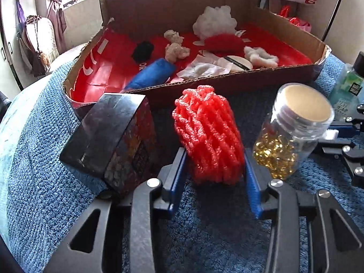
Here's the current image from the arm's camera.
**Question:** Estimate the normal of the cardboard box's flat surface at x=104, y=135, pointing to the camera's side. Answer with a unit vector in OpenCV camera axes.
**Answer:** [-0.04, -0.58, -0.82]

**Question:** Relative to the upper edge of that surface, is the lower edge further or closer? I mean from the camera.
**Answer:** Closer

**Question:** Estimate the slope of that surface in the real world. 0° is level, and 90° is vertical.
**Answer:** 3 degrees

